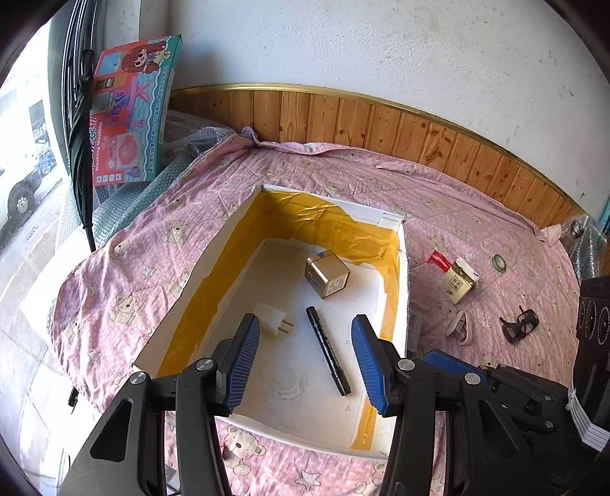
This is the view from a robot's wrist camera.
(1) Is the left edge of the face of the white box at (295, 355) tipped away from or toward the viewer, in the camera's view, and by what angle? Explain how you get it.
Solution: Normal (right, down, forward): x=0.08, y=-0.70, z=-0.71
Result: Toward the viewer by 3 degrees.
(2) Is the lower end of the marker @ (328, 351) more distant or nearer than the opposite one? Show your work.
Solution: Ends: lower (347, 394); upper (309, 306)
Axis, upper to lower (right, down, forward): x=0.35, y=0.71, z=-0.61
Result: Nearer.
